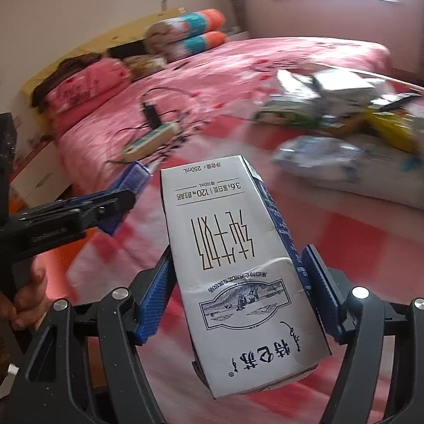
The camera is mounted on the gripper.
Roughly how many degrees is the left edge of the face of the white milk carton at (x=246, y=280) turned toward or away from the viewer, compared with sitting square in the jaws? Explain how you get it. Normal (right, down, forward): x=-0.13, y=-0.55, z=-0.82
Line between the fingertips: x=0.99, y=0.01, z=-0.14
Result: Away by 1°.
